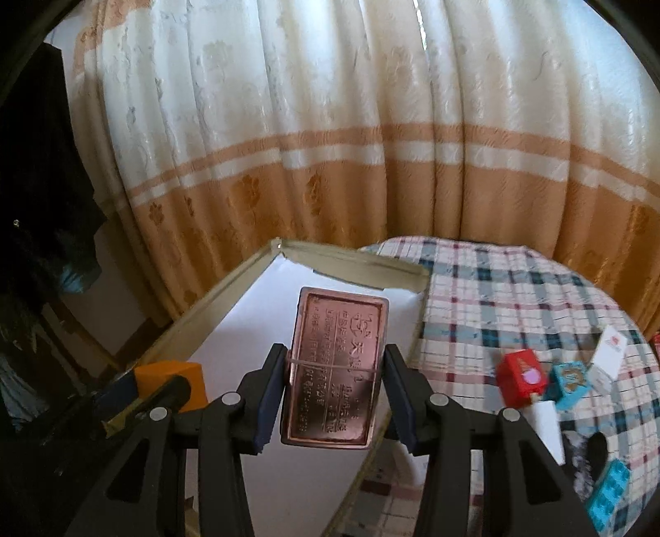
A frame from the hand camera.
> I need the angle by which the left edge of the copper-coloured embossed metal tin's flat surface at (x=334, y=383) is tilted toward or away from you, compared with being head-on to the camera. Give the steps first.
Normal (right, down, forward): x=0.05, y=-0.37, z=-0.93
Result: Toward me by 4 degrees
